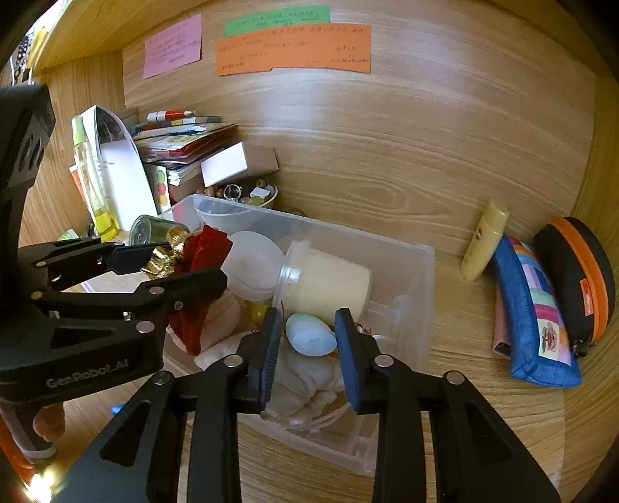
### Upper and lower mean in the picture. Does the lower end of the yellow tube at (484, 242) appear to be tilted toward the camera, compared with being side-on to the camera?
no

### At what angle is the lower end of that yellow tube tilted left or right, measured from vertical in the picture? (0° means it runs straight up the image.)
left by 25°

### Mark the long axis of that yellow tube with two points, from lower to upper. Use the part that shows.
(465, 279) and (500, 204)

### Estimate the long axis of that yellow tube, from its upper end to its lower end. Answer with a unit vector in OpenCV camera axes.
(0.00, 0.78, 0.63)

